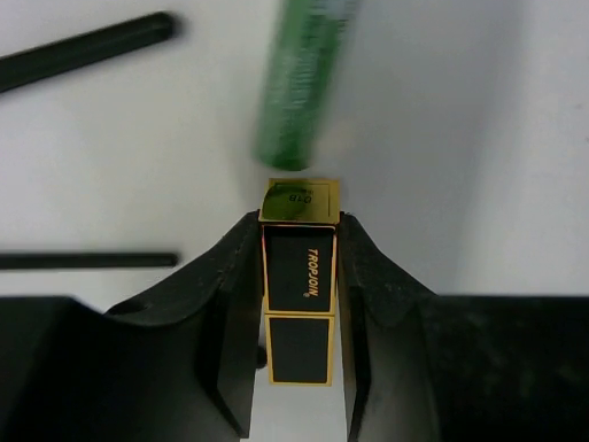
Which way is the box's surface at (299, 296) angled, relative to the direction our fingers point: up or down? Up
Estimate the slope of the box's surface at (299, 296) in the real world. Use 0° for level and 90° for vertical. 2°
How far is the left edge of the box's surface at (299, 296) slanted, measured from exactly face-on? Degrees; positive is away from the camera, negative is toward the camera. 7
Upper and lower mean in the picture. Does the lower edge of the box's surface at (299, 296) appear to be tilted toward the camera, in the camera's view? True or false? False
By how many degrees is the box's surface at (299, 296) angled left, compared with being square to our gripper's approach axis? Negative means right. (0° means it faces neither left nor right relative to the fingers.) 3
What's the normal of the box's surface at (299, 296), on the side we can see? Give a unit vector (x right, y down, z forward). (-0.09, 0.59, -0.80)
